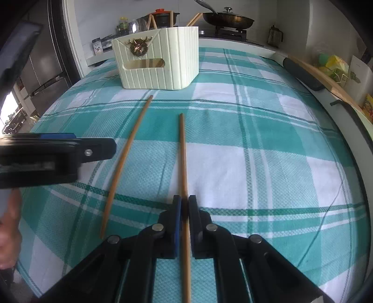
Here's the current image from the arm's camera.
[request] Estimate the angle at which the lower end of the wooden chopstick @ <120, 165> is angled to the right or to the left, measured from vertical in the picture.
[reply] 20 degrees left
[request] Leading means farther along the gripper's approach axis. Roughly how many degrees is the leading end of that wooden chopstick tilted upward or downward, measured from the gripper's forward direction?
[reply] 40 degrees up
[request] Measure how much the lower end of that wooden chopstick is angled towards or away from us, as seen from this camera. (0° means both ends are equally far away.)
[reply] 37 degrees towards
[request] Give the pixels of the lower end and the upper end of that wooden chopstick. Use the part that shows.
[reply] <100, 238> and <151, 95>
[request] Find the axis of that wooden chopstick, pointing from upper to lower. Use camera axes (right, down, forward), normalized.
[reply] (-0.07, 0.78, -0.62)
